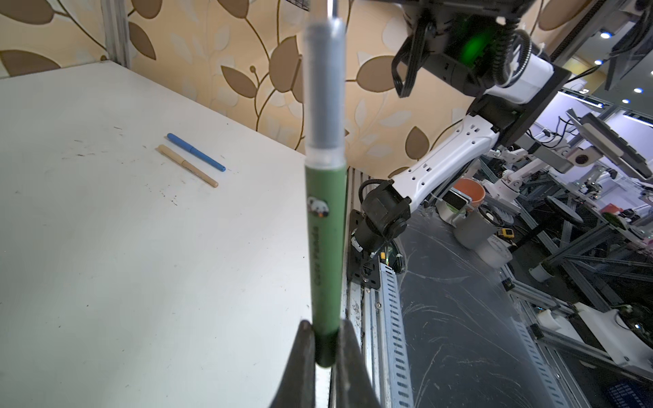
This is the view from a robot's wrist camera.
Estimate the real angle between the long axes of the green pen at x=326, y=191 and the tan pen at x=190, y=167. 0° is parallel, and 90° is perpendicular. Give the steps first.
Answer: Ends: lower x=329, y=366; upper x=322, y=3
Axis, upper to lower (right, down, forward): [0.02, 0.92, 0.39]
Other ends: right x=217, y=185; left x=158, y=145
Other axis, left to right: [0.85, 0.53, -0.03]
Result: 61°.
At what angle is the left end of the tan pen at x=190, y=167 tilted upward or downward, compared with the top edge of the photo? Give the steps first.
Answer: Ends: left x=158, y=145; right x=217, y=185
Result: 34° upward.
